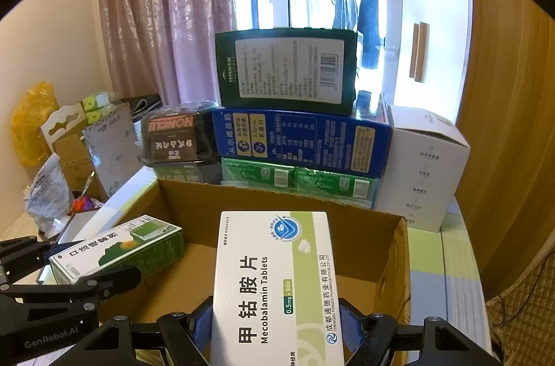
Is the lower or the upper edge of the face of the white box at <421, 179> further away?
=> the lower edge
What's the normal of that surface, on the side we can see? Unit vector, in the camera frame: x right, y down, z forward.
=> [-0.28, 0.53, -0.80]
